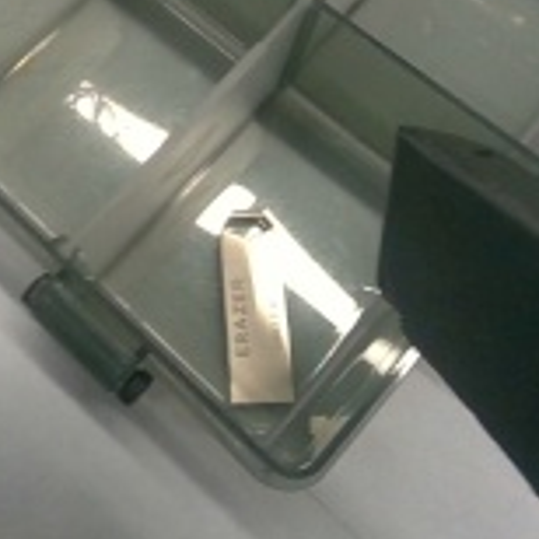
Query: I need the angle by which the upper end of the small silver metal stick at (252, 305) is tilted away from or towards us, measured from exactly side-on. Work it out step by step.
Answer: Ends: upper (238, 211); lower (267, 404)
Axis, lower to upper (right, down, forward): x=-0.14, y=-0.98, z=0.15
Result: 7° away from us.
